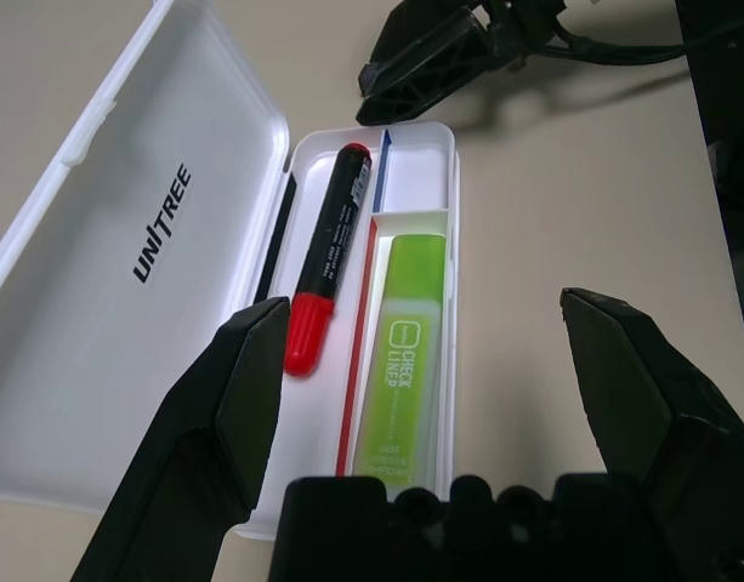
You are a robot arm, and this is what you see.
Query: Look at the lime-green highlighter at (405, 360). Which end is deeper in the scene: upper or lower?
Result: the upper end
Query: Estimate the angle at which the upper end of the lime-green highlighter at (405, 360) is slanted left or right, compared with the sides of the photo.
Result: 7 degrees right
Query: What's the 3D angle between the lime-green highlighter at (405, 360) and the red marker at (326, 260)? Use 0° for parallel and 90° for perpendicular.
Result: 3 degrees
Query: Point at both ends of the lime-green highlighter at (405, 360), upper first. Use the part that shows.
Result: (419, 233) and (389, 496)
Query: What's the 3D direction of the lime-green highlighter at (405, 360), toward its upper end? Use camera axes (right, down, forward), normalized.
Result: (0.14, -0.85, 0.51)
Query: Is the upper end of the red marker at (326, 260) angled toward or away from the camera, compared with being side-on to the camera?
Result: away from the camera
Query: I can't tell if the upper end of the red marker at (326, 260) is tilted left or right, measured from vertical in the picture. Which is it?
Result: right
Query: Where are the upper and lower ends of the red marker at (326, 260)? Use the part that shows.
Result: (359, 144) and (294, 375)
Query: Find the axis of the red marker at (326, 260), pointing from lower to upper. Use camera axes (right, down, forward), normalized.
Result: (0.19, -0.86, 0.47)
